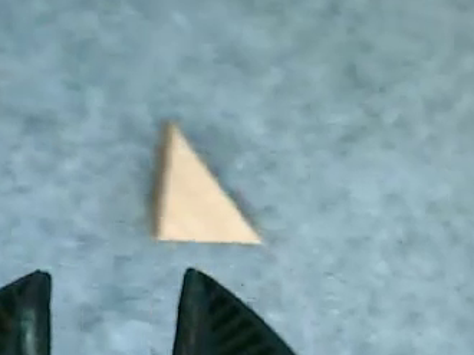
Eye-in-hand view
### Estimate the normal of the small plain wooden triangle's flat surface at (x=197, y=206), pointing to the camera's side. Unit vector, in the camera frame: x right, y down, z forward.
(0.24, 0.34, -0.91)

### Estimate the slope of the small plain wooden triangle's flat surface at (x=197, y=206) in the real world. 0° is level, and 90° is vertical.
2°

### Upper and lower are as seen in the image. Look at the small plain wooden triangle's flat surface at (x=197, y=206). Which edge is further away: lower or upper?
lower

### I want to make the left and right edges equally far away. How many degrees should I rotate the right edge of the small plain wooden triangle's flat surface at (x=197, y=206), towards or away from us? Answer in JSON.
{"turn": "towards", "degrees": 12}

